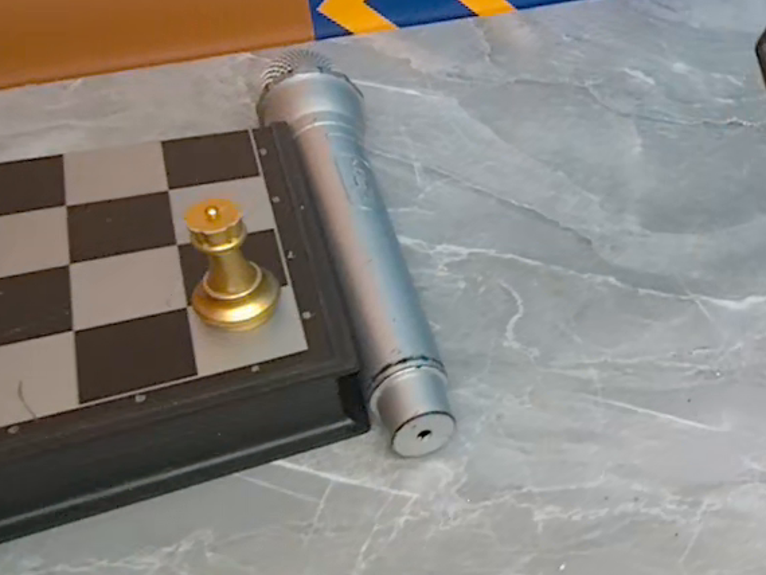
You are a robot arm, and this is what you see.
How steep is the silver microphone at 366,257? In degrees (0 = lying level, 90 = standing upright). 4 degrees
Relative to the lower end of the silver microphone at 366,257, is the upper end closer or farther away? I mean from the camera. farther away
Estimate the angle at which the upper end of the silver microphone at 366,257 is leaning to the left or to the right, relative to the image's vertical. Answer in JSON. {"direction": "left", "degrees": 18}
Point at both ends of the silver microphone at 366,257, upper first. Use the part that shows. 299,49 and 430,453
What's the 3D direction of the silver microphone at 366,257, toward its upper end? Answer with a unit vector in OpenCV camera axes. x=-0.23, y=-0.71, z=0.67
